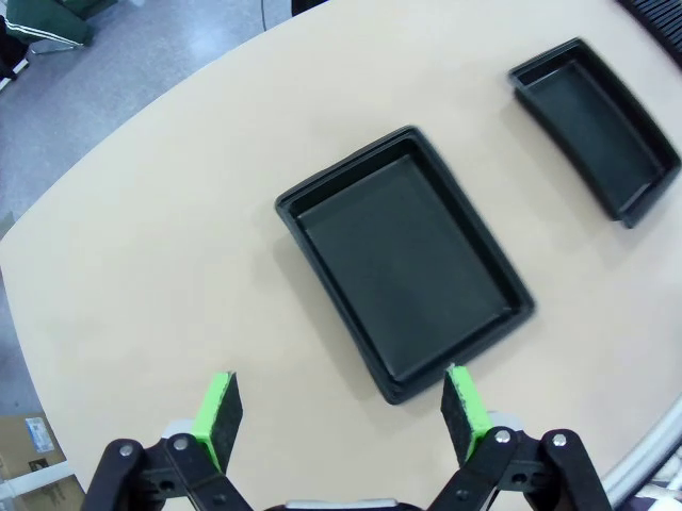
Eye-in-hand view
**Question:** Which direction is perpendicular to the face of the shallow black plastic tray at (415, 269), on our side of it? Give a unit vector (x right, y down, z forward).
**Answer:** [-0.07, -0.19, -0.98]

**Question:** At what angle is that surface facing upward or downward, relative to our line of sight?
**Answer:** Up by 9°

